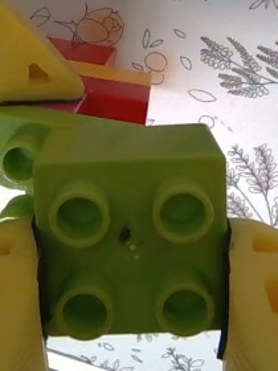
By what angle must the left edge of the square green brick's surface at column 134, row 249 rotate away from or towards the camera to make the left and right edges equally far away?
Turn it towards the camera by 1°
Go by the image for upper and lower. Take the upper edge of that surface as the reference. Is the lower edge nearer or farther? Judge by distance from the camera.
Farther
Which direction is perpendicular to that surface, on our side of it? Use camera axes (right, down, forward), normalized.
(0.00, 0.34, -0.94)
